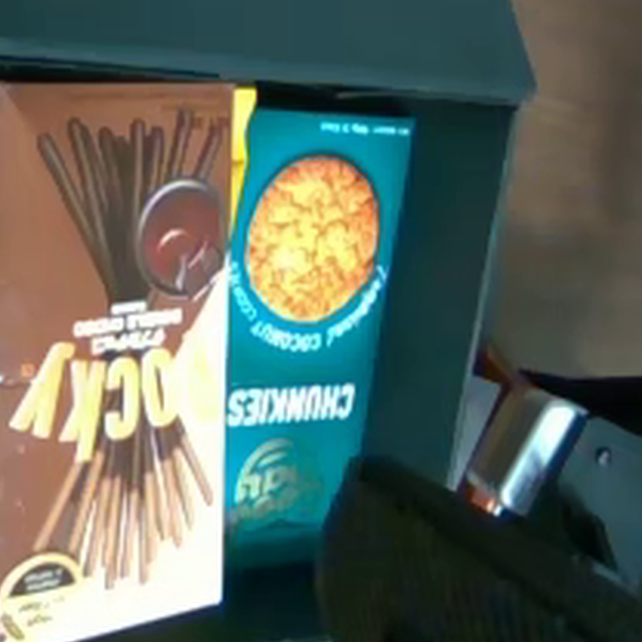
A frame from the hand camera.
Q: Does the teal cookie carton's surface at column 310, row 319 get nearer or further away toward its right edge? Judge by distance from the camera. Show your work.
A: Normal (right, down, forward): (0.69, 0.27, -0.67)
Result: Further away
